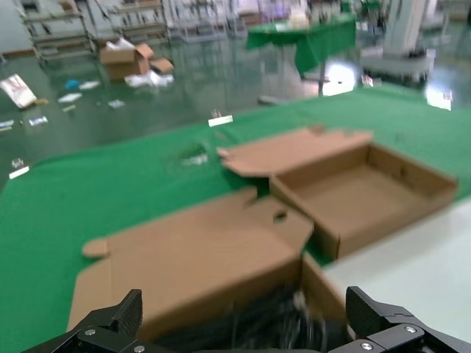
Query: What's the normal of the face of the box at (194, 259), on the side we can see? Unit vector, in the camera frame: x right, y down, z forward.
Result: x=-0.18, y=-0.91, z=-0.38
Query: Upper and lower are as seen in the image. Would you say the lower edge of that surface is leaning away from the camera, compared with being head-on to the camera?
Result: no
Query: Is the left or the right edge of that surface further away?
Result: the left edge
